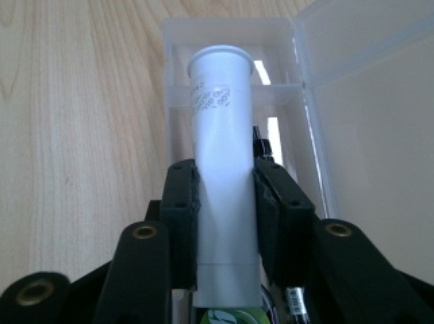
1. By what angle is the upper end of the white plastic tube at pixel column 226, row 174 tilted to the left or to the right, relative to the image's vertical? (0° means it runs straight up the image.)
left by 1°
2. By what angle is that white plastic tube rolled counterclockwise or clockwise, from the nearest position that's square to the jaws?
0°
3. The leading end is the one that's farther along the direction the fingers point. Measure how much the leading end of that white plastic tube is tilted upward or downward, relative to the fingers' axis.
up by 62°
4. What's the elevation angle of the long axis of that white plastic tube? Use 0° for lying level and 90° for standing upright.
7°
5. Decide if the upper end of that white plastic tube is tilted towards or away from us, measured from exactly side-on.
away
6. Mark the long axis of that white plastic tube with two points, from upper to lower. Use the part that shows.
column 224, row 45 and column 228, row 307
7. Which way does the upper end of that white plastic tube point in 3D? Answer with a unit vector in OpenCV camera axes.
x=-0.01, y=-0.98, z=0.18
